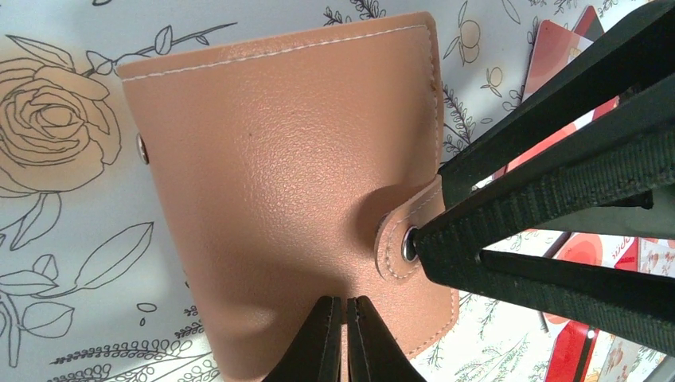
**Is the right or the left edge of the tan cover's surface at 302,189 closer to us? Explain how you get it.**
Normal (right, down, forward): [0.44, 0.24, -0.87]
Result: Left.

